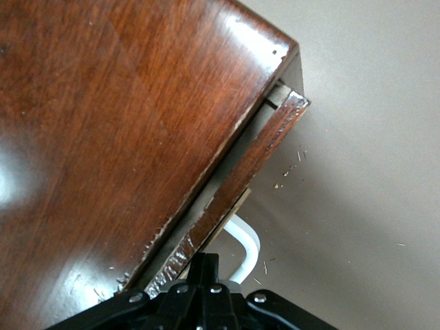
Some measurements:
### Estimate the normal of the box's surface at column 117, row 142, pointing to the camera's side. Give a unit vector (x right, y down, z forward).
[-0.29, 0.16, -0.94]

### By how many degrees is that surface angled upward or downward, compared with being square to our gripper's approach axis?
Downward by 5°.

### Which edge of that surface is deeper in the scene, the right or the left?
The left edge.

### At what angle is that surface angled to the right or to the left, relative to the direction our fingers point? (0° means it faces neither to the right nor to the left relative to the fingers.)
To the left by 16°.

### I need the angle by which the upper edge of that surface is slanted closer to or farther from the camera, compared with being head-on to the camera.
Closer to the camera by 6°.

